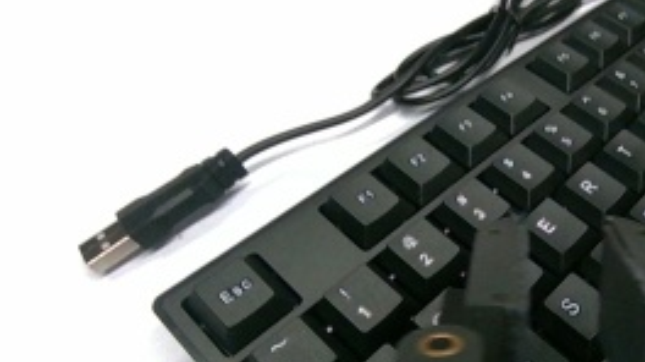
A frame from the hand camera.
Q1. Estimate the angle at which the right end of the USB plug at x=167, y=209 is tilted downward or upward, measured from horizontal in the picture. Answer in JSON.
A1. {"direction": "up", "degrees": 35}

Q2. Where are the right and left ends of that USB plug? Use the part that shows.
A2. x=237, y=160 and x=89, y=264

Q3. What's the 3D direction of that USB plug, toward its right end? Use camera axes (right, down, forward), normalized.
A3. (0.76, -0.62, 0.21)

